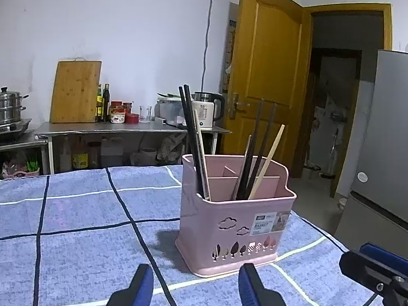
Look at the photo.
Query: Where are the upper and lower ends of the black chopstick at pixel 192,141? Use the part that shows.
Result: 182,86 and 202,197
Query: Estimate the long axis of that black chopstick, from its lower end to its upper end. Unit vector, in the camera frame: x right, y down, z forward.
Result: [-0.17, -0.99, -0.02]
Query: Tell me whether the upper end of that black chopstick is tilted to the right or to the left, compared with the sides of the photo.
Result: To the left
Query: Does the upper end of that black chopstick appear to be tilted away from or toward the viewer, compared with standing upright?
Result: Away from the viewer
